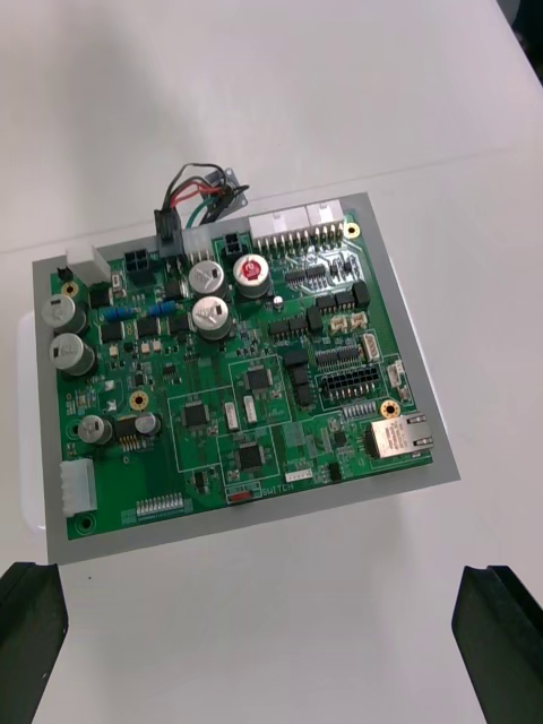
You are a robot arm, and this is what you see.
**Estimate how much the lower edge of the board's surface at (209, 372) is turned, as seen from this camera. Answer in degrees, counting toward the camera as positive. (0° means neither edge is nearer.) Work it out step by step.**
Normal (right, down, forward): [-0.05, -0.29, -0.96]
Result: 15

